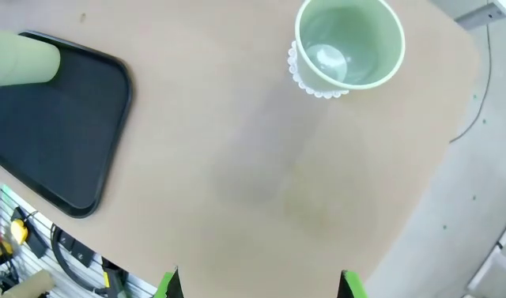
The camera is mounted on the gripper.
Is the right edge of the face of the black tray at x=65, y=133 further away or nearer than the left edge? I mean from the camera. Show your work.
Normal (right, down, forward): (-0.10, 0.11, -0.99)
Result: Nearer

